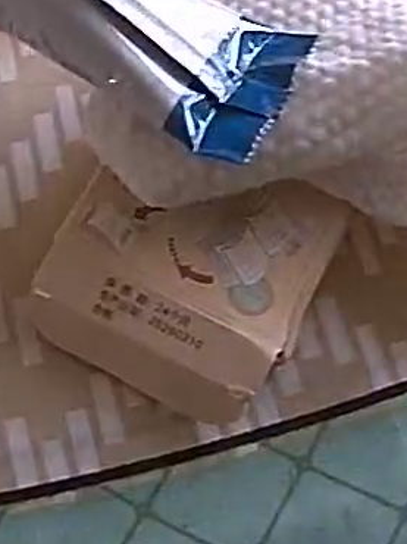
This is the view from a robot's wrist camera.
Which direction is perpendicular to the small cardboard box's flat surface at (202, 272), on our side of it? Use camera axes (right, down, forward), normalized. x=0.08, y=-0.32, z=-0.95
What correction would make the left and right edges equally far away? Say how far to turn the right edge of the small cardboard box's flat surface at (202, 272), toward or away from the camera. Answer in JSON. {"turn": "toward", "degrees": 5}
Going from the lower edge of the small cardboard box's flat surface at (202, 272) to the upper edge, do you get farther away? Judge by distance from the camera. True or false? True
